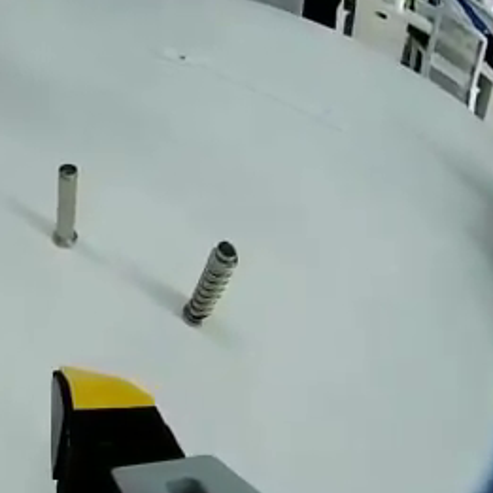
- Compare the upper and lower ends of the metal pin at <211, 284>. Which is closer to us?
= upper
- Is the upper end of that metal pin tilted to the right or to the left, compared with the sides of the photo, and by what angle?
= 27° right
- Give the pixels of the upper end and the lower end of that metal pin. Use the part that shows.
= <231, 243> and <189, 323>
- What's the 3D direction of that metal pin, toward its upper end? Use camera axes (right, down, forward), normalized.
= x=0.37, y=-0.69, z=-0.62
